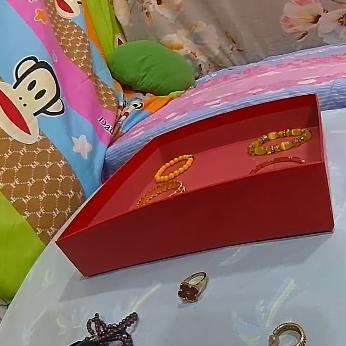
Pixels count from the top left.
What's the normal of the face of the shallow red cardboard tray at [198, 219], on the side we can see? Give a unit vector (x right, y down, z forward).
(-0.33, 0.48, -0.81)
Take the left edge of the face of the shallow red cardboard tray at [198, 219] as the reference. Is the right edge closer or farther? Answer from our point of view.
Closer
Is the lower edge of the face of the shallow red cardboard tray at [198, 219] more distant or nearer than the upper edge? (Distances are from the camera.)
More distant
